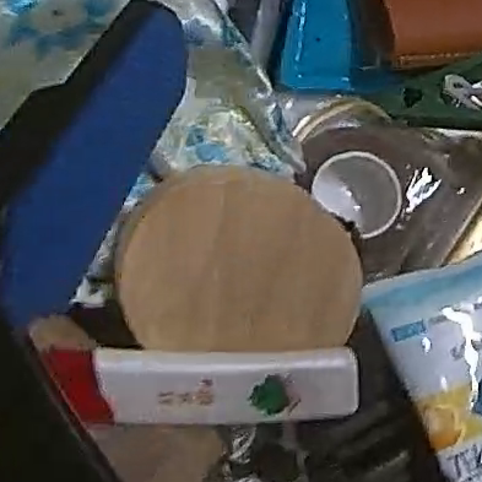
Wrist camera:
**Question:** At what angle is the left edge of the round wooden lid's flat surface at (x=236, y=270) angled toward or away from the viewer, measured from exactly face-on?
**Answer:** Toward by 5 degrees

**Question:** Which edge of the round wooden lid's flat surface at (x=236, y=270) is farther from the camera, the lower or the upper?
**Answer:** Lower

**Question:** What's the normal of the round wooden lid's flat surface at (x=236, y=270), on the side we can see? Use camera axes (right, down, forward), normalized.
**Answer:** [0.09, 0.12, -0.99]

